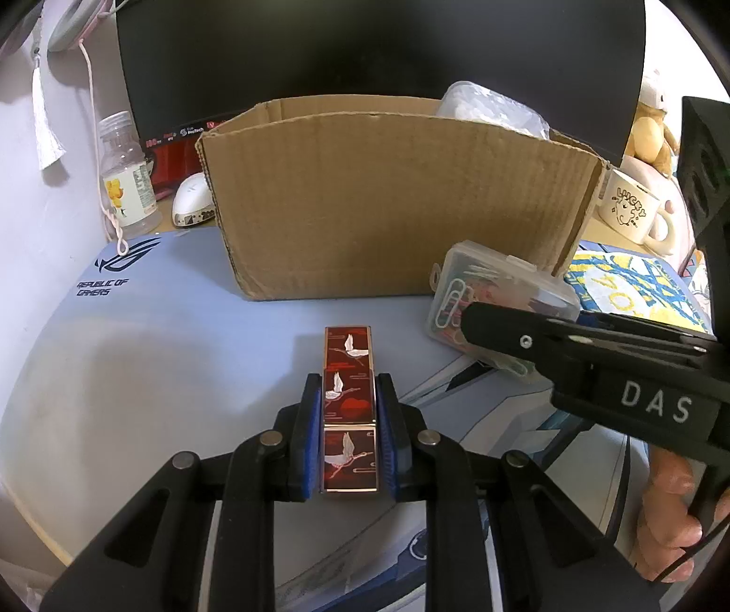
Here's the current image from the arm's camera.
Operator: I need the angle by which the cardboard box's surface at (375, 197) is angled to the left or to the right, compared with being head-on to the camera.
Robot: 5 degrees right
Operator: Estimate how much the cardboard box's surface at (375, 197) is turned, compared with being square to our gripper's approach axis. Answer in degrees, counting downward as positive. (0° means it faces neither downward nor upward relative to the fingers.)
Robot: 33
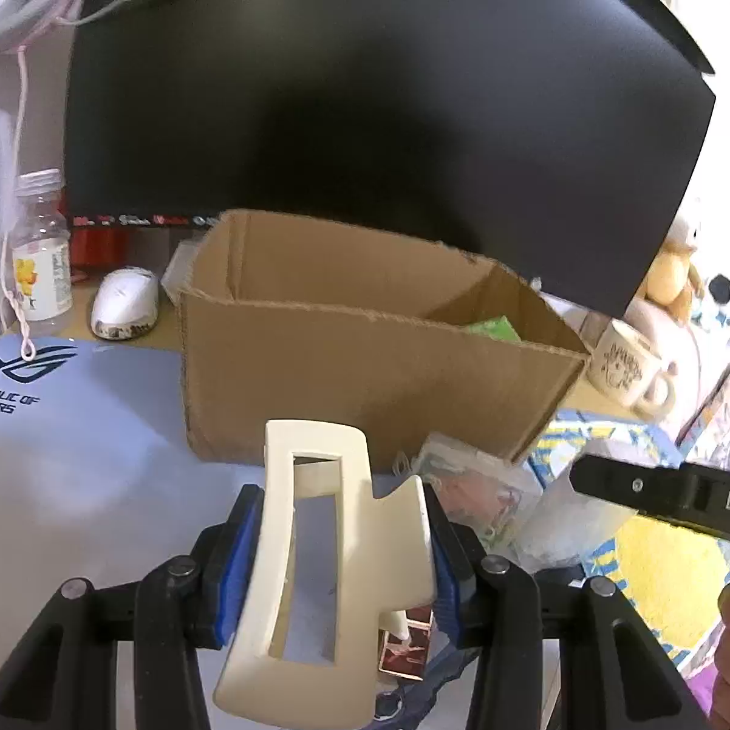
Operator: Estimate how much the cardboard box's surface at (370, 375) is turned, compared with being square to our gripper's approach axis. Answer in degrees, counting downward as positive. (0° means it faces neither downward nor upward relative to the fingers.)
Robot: 28
